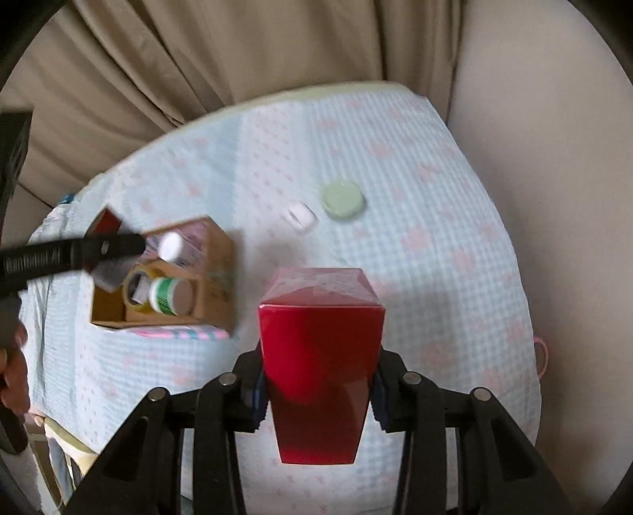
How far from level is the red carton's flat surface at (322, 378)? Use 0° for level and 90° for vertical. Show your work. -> Normal (right, down, forward): (0.00, 0.18, -0.98)
Up: (-0.15, -0.38, -0.91)
Result: 34°.
